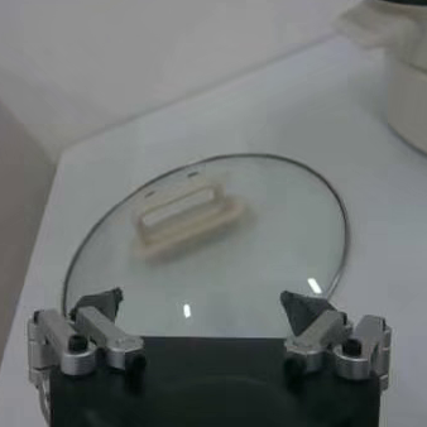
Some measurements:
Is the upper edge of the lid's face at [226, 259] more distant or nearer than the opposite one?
More distant
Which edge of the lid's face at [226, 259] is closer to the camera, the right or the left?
Right
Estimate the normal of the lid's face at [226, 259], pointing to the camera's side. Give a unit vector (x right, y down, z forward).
[-0.31, -0.70, -0.64]
